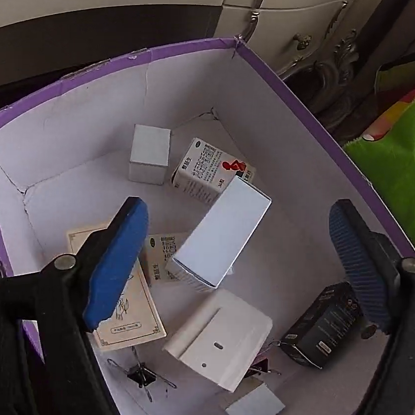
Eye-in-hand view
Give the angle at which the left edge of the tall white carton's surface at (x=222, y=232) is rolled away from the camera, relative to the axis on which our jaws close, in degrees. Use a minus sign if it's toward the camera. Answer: -16
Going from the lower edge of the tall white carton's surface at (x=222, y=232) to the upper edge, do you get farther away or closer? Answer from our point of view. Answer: farther away
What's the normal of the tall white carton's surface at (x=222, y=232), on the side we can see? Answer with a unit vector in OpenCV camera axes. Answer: [0.20, -0.30, -0.93]
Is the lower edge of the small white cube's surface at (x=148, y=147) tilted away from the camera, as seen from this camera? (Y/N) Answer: N
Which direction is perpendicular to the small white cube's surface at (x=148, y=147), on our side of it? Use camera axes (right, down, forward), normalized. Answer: [0.18, -0.29, -0.94]
